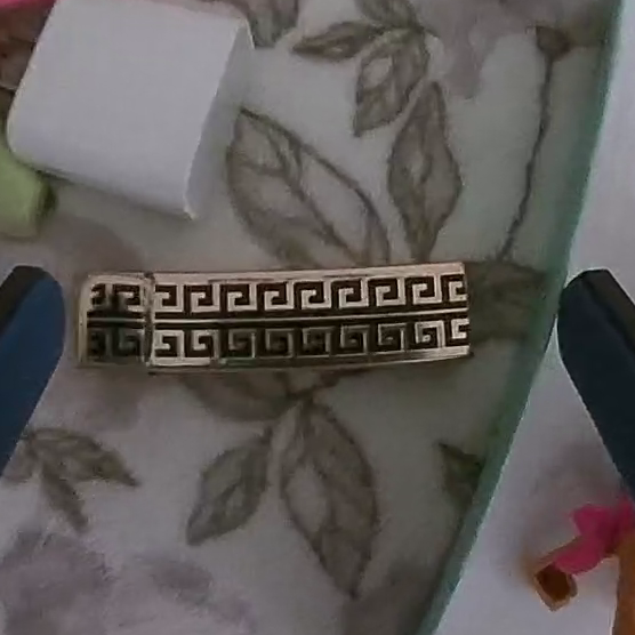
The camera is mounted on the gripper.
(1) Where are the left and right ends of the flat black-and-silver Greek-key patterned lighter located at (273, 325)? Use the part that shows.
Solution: (74, 323) and (471, 313)
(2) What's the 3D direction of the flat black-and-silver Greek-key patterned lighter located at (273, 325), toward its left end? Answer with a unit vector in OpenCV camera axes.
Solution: (-1.00, 0.04, 0.00)
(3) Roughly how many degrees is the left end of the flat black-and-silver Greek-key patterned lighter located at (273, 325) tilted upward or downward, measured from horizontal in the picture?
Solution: down by 1 deg
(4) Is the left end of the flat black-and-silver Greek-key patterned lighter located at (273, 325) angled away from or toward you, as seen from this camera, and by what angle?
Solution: away by 4 deg
